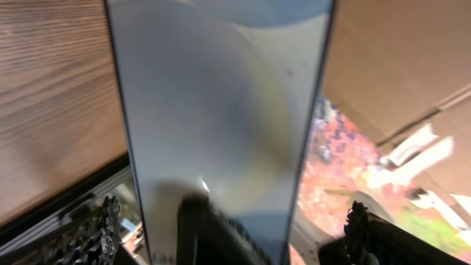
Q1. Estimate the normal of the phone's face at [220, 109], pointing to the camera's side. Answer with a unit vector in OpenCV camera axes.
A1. (-0.05, 0.43, -0.90)

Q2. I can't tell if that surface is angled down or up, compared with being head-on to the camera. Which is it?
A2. Down.

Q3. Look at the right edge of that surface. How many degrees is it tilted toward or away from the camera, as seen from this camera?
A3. Toward the camera by 7 deg.

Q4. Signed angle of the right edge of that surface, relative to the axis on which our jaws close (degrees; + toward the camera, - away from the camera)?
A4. 3

